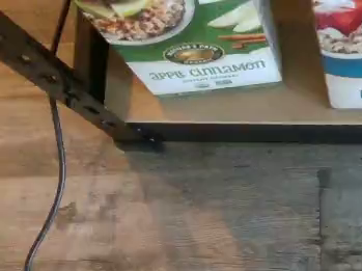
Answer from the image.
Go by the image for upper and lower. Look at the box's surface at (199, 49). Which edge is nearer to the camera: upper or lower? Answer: upper
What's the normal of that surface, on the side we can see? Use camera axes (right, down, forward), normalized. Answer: [0.04, 0.94, -0.34]
